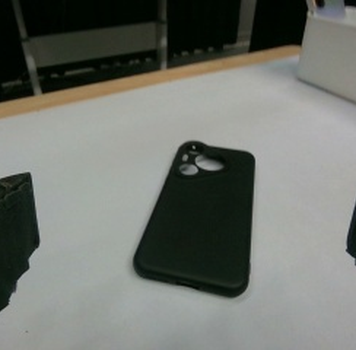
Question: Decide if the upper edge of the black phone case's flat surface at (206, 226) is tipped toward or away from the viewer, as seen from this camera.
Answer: Away from the viewer

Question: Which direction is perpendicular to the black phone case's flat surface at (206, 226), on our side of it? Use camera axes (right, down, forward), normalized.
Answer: [0.04, -0.79, -0.62]

